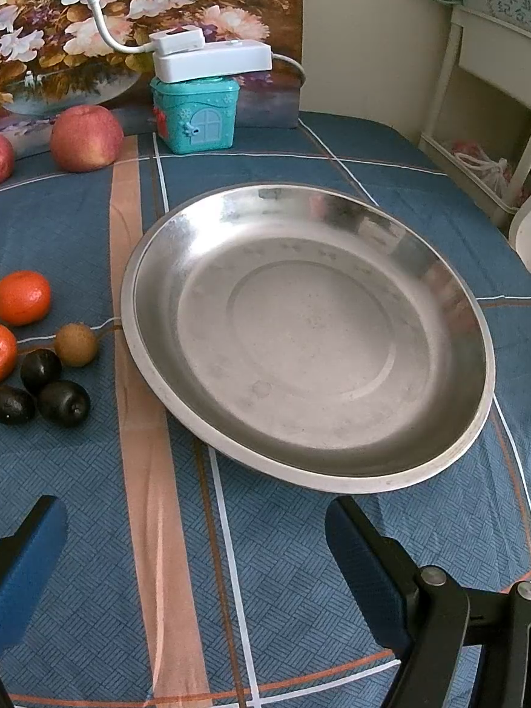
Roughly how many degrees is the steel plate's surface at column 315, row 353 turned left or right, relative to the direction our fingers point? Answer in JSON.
{"direction": "left", "degrees": 1}
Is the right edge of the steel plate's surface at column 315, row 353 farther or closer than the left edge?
Farther
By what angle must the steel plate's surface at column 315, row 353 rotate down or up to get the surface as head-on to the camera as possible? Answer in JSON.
{"turn": "down", "degrees": 35}
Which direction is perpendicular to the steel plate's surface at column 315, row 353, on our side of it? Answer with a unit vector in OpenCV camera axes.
[0.15, -0.56, -0.82]
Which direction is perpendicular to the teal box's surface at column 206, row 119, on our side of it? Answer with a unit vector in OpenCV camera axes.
[0.42, 0.80, -0.43]
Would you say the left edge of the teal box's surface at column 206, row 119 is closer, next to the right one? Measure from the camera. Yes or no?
Yes
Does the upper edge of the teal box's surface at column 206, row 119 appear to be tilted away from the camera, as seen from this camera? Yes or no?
No
